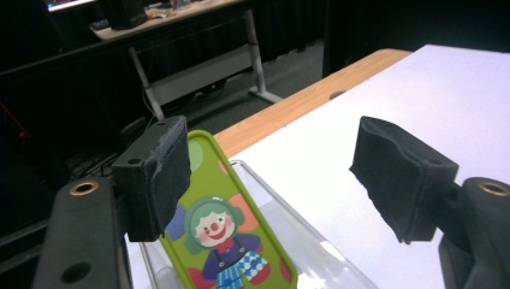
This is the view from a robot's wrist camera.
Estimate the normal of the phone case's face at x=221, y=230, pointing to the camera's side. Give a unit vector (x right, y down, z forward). [0.18, -0.37, -0.91]
